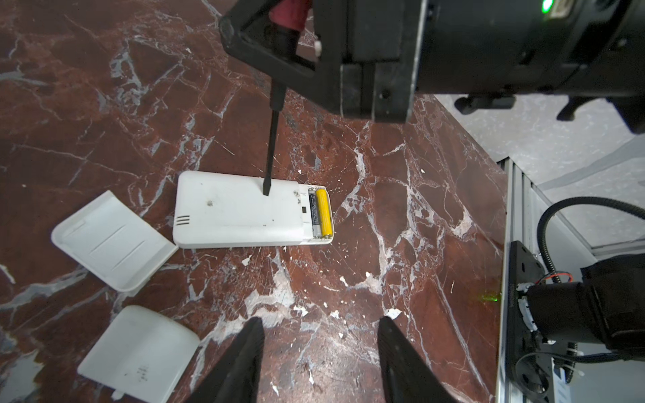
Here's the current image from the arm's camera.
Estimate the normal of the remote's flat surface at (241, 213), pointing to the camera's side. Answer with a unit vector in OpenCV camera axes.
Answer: (0.46, -0.38, -0.80)
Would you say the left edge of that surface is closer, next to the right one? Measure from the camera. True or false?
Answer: true
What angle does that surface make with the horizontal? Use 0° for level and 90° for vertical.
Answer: 1 degree
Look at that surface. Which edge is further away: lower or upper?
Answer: upper
